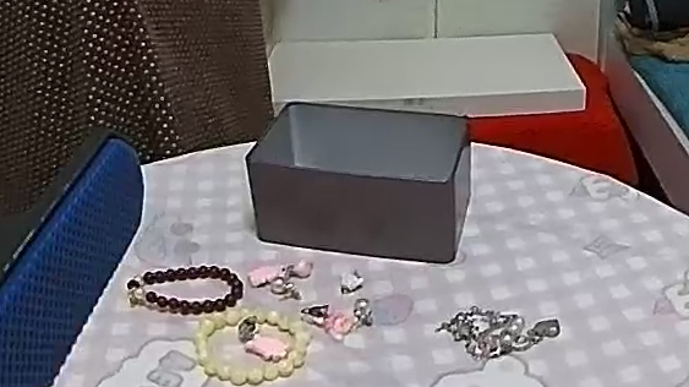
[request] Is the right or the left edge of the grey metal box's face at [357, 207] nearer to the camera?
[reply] right
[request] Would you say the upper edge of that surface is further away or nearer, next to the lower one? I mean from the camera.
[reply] nearer
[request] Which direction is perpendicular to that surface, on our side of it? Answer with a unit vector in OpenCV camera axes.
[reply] (-0.27, 0.53, -0.80)
